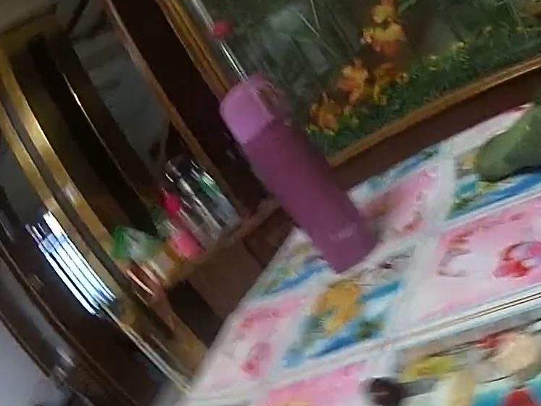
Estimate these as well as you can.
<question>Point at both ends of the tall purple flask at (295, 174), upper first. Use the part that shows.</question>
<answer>(233, 86) and (360, 261)</answer>
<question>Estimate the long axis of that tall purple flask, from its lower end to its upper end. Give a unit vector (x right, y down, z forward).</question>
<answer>x=-0.62, y=-0.77, z=-0.15</answer>
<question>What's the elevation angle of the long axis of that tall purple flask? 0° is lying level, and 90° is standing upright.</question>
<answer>87 deg</answer>
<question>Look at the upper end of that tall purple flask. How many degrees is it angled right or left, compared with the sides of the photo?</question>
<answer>36 deg left</answer>
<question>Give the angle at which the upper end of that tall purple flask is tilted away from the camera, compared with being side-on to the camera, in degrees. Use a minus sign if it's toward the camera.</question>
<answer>-8</answer>
